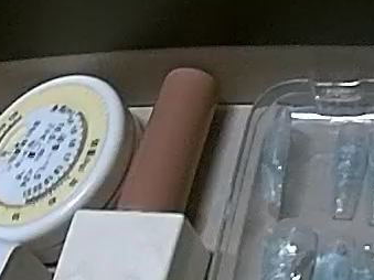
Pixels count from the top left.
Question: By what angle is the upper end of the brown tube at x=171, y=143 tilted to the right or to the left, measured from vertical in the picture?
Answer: 19° to the right

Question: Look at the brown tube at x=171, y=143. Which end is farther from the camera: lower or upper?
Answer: the upper end

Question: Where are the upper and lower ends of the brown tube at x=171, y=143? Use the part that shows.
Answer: x=198, y=69 and x=147, y=218

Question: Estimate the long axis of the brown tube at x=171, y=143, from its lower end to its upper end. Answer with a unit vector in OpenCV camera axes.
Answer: [0.27, -0.83, 0.48]

